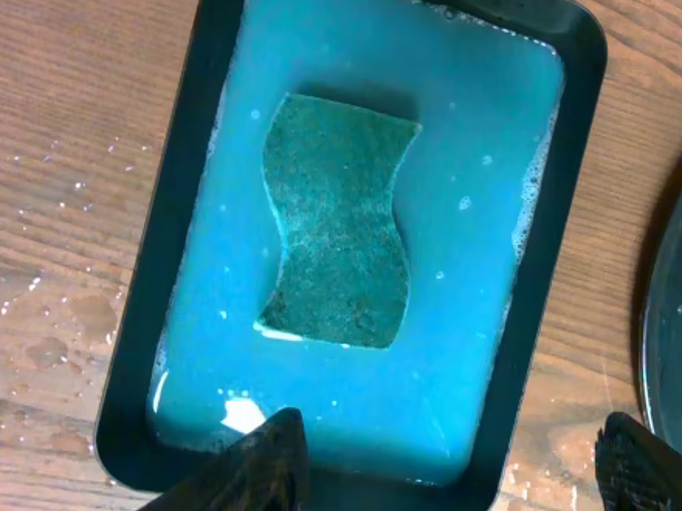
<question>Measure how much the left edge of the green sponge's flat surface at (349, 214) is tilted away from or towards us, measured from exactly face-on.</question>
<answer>0°.</answer>
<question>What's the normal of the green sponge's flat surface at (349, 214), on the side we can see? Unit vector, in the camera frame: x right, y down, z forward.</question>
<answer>[-0.01, 0.08, -1.00]</answer>
